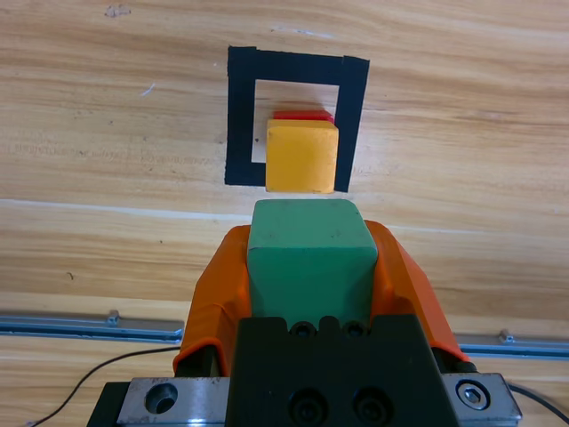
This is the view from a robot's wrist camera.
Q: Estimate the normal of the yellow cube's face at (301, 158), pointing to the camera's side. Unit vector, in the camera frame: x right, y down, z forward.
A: [0.01, 0.35, -0.94]
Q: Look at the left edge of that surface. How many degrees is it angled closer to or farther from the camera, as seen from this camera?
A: closer to the camera by 3 degrees
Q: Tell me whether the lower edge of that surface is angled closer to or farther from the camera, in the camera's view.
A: farther from the camera
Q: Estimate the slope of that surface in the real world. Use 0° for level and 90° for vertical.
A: 2 degrees
